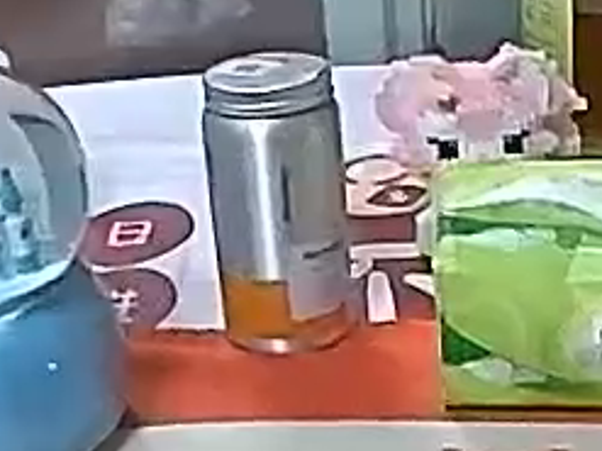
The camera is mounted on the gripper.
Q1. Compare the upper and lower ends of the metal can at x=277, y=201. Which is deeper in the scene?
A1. the lower end

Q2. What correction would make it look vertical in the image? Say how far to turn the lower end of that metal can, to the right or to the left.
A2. turn it to the left by 5°

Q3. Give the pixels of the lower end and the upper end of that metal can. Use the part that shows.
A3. x=289, y=351 and x=264, y=53

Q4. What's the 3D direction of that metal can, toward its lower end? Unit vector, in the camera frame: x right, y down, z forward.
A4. x=0.07, y=0.93, z=0.35

